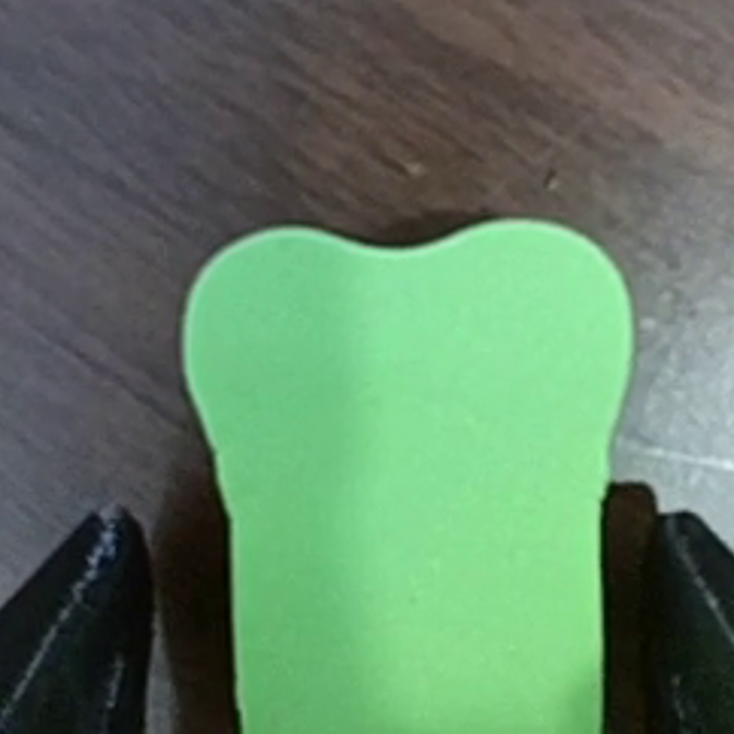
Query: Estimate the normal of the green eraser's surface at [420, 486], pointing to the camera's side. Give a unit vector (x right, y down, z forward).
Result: [-0.10, 0.07, -0.99]
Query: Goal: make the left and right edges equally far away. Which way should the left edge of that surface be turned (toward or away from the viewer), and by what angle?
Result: turn it 3° toward the viewer
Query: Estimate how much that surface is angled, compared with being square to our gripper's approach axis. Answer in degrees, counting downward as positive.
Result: -39
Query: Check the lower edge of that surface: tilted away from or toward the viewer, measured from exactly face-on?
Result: away
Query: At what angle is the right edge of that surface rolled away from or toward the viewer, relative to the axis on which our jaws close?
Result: 4° toward
